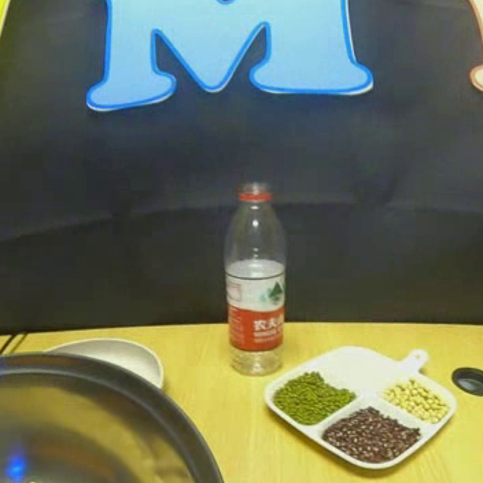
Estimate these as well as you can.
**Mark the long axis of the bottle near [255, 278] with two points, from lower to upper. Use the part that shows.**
[256, 373] and [254, 183]

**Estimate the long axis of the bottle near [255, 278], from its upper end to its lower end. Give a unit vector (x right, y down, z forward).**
(0.02, 1.00, 0.08)

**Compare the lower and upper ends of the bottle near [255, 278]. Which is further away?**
The lower end.

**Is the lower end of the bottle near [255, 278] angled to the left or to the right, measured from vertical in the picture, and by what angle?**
1 degree to the right.

